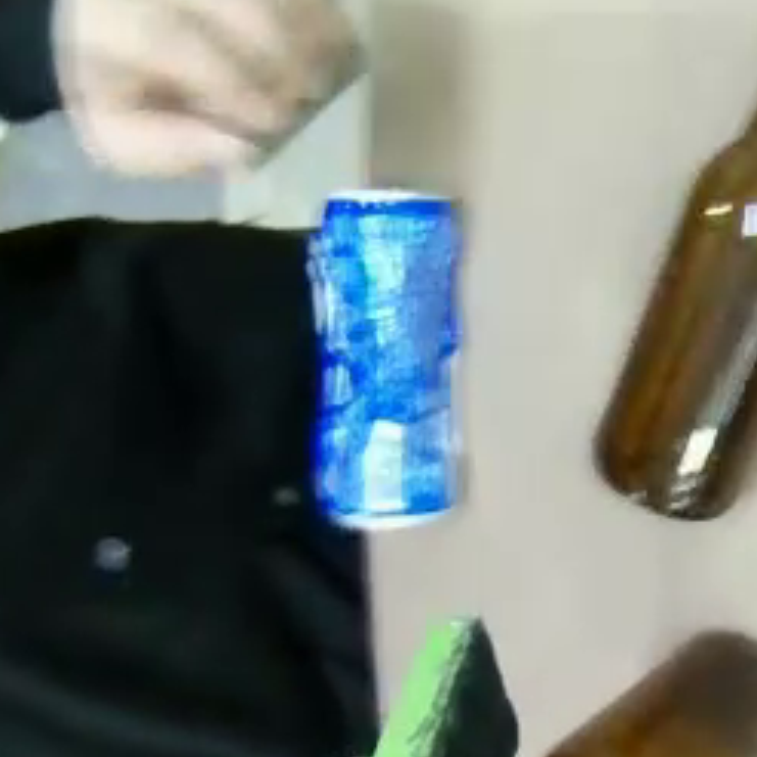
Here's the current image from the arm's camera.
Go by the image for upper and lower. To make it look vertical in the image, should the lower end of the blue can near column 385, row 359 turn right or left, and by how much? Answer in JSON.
{"turn": "left", "degrees": 2}
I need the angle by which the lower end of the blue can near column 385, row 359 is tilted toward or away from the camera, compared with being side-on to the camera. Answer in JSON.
{"direction": "away", "degrees": 10}
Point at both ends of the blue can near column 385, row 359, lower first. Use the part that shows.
column 394, row 527 and column 381, row 191
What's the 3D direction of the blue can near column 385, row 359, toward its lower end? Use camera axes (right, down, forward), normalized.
[0.04, 0.98, 0.19]
